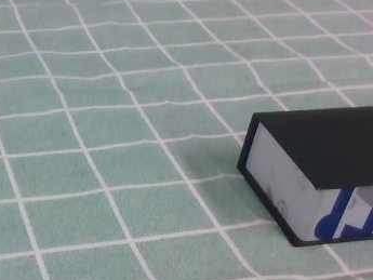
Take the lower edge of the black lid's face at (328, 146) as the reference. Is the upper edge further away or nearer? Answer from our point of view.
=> further away
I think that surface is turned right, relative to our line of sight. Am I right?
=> yep
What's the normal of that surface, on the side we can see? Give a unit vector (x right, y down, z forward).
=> (0.14, -0.82, -0.56)
